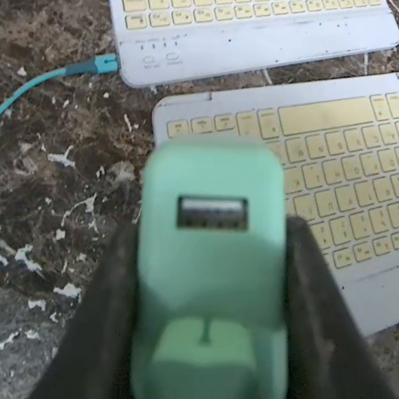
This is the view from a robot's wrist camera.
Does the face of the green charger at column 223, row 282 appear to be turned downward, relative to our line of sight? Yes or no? yes
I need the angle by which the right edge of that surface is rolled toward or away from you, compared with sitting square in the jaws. away by 1°
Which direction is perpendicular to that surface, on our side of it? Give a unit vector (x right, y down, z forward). [-0.02, 0.20, -0.98]
